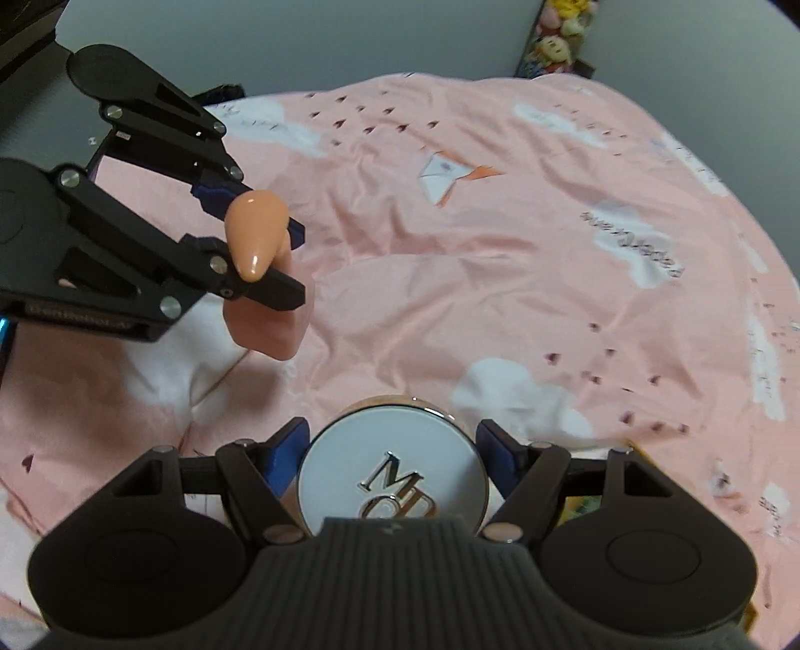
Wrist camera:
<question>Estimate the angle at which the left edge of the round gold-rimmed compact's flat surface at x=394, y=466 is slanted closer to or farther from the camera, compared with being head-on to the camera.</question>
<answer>0 deg</answer>
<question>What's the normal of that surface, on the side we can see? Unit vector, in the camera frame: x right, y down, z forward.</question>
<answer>[0.01, -0.16, -0.99]</answer>
